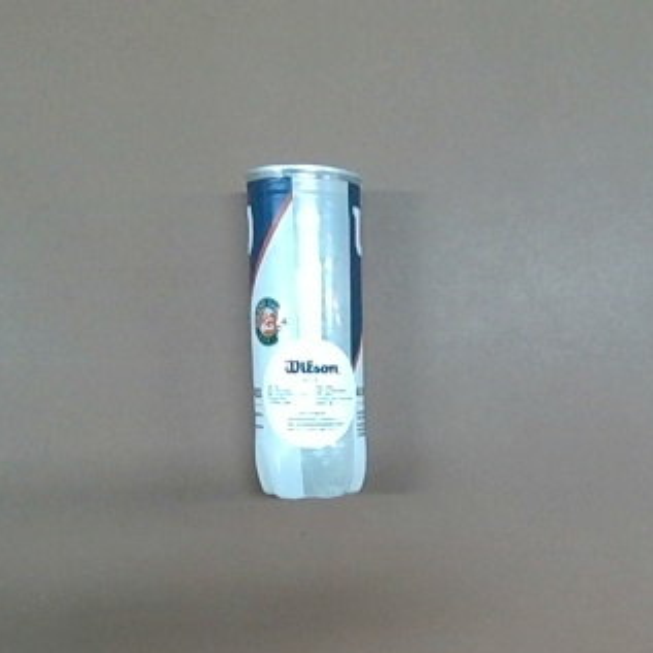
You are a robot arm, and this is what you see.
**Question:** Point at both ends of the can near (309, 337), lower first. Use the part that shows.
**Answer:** (309, 497) and (309, 165)

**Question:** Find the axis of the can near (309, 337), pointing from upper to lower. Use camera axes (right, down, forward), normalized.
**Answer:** [-0.02, 1.00, -0.03]

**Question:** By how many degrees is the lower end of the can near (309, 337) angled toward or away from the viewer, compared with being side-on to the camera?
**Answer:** toward the viewer by 1°

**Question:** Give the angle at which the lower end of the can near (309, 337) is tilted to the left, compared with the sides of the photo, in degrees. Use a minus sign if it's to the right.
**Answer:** 0

